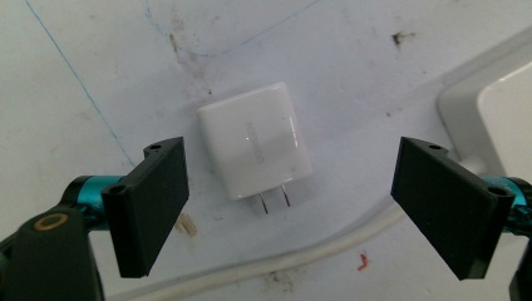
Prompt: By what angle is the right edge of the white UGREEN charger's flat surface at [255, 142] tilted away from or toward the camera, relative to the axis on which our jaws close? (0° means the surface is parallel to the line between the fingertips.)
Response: away by 3°

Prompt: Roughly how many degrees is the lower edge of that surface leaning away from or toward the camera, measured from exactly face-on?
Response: away by 5°

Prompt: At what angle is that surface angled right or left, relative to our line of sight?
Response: right by 1°

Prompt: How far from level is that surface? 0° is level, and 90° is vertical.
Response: 1°

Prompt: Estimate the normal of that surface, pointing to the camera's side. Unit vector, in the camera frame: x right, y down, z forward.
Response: (0.05, 0.12, -0.99)

